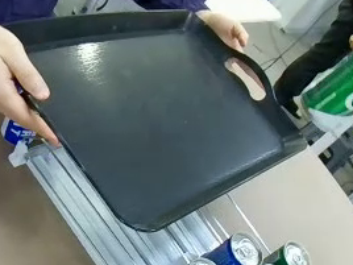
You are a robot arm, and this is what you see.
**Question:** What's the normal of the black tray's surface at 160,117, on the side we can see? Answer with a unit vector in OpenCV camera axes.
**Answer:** [0.52, -0.61, -0.60]

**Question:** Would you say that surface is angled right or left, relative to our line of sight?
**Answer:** Right

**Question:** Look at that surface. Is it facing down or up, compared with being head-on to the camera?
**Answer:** Up

